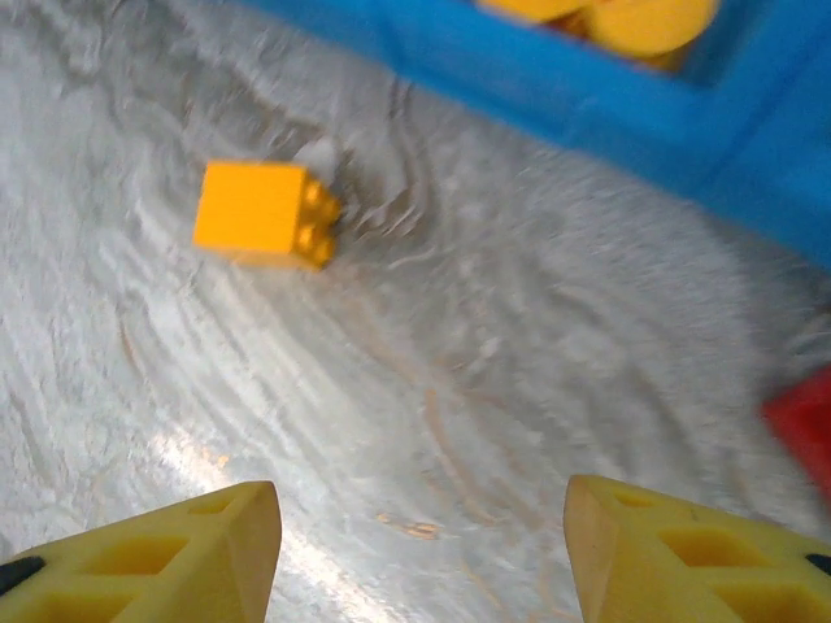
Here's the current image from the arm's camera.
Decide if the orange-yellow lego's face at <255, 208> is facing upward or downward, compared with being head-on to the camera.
Up.

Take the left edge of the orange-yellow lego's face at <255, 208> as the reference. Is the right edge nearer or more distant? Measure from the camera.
Nearer.

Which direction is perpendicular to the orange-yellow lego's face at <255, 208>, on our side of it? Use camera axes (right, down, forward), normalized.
[-0.16, -0.15, -0.98]

